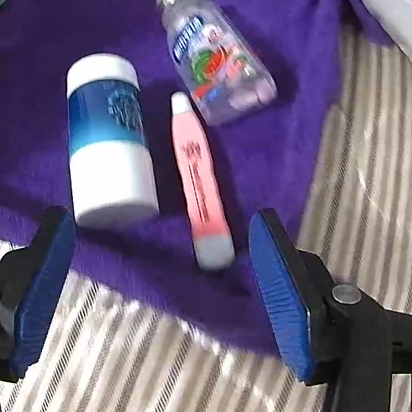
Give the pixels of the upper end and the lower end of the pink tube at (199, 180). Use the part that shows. (178, 92) and (219, 269)
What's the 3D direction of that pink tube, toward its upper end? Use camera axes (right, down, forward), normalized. [-0.21, -0.92, 0.33]
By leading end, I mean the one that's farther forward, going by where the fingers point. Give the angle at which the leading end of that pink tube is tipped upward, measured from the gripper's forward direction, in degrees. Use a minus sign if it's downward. 41
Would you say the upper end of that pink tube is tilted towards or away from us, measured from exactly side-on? away
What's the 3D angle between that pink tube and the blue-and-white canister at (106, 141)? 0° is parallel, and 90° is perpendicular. 4°
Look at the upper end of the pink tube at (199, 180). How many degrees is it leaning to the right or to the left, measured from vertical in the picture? left by 13°
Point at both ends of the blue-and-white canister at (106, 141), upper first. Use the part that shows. (93, 54) and (121, 227)
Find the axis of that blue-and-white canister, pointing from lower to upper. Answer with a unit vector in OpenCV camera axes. [-0.25, -0.92, 0.28]
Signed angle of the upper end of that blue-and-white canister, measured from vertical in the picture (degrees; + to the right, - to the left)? -9
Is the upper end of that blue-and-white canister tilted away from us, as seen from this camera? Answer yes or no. yes
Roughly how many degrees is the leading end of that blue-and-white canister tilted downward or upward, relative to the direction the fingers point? up by 43°
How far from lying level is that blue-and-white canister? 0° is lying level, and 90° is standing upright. 2°
